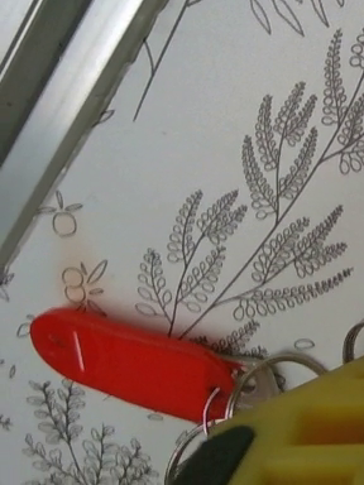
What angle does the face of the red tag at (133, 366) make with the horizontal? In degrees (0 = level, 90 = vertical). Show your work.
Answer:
Normal (right, down, forward): (-0.49, 0.35, -0.80)
Up: (-0.49, 0.34, -0.80)
Result: 1 deg
